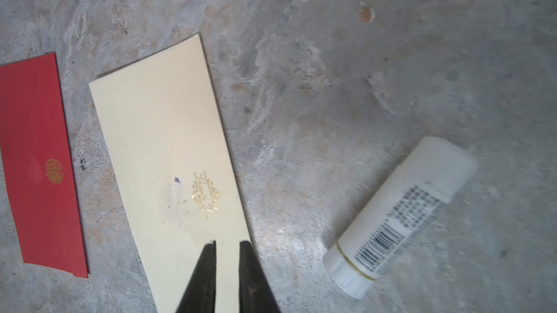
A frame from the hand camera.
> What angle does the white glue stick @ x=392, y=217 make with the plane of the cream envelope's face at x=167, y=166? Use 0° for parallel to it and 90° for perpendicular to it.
0°.
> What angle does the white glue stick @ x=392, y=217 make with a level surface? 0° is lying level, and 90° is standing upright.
0°.
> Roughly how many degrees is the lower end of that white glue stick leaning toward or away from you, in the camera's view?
12° away.
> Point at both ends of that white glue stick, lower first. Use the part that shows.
x=334, y=281 and x=457, y=145
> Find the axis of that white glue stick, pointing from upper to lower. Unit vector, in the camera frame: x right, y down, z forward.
[-0.54, 0.80, 0.28]
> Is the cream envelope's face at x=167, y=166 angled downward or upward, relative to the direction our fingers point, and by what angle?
19° up.
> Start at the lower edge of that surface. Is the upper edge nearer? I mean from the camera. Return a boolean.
True
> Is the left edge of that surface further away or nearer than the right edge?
Further away.
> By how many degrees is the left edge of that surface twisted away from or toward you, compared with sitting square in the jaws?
22° away.
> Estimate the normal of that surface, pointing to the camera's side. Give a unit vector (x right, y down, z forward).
[-0.14, 0.24, -0.96]
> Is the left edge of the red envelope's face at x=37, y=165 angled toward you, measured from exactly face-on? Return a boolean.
False
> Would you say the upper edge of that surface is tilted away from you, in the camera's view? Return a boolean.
False
